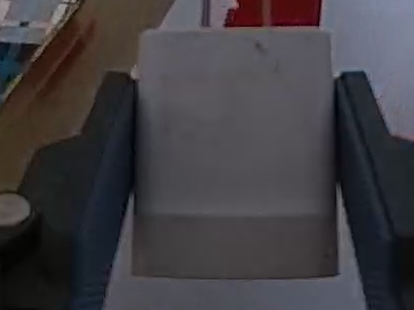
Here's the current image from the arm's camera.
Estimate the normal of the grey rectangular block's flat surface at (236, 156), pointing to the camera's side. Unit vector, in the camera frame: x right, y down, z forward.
[-0.08, -0.15, -0.99]

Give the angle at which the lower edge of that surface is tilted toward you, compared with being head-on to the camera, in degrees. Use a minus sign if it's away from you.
8

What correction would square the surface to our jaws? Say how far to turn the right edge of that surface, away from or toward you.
Turn it away from me by 3°.

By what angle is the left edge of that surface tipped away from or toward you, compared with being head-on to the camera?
Away by 2°.

